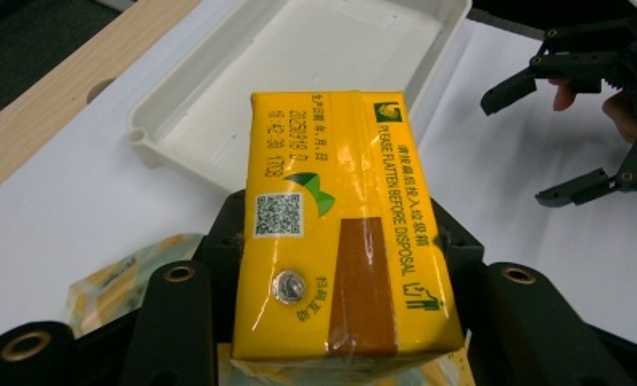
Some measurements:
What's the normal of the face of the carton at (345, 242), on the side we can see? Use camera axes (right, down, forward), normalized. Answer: (0.09, -0.46, -0.88)
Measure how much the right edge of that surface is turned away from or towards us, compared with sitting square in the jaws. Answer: away by 2°
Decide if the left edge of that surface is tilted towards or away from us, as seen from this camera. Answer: towards
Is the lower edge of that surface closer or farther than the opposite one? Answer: closer
